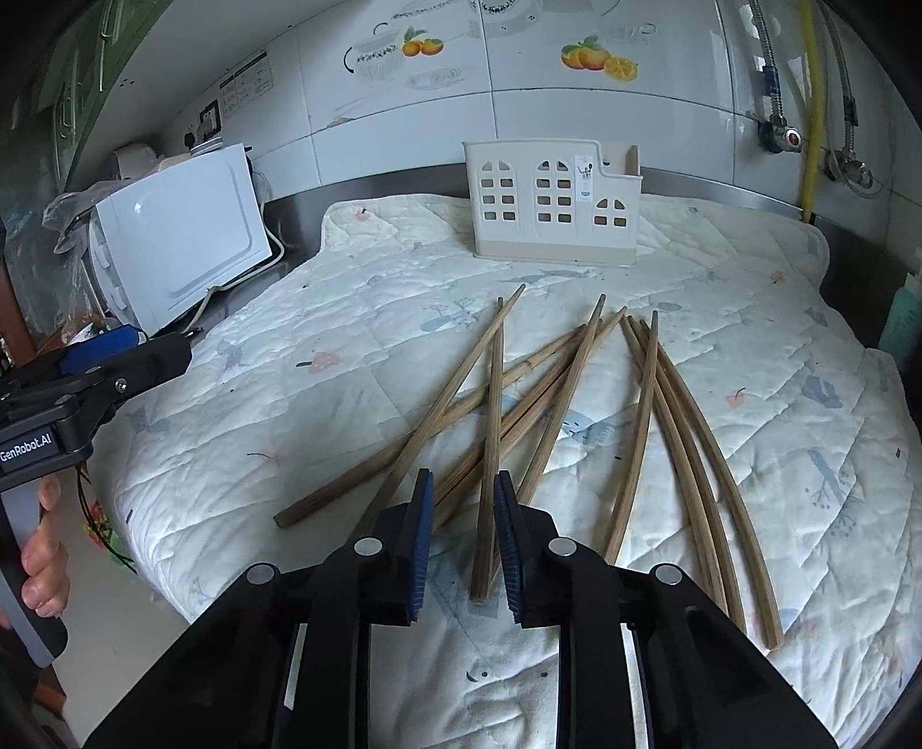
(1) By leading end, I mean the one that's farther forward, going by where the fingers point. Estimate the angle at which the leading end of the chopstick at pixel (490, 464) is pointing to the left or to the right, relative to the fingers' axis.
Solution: 7° right.
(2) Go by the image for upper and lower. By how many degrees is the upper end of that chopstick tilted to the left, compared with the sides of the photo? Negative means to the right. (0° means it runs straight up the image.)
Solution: -4
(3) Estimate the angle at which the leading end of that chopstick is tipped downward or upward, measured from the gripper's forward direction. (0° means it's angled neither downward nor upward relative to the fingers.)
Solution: 25° up.
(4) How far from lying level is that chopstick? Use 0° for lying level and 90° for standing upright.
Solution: 0°.
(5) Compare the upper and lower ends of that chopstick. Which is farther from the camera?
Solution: Upper.
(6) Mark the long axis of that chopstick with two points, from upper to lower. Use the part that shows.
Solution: (498, 325) and (478, 601)
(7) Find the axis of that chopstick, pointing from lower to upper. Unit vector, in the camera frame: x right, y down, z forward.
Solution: (0.11, -0.60, 0.79)
